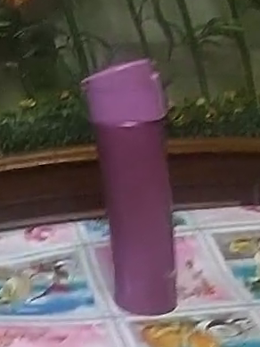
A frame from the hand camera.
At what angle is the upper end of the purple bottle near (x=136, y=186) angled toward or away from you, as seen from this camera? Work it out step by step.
Ends: upper (x=115, y=59); lower (x=143, y=316)
Axis, lower to upper (right, down, forward): (-0.06, -0.97, -0.23)
Result: toward me by 15 degrees
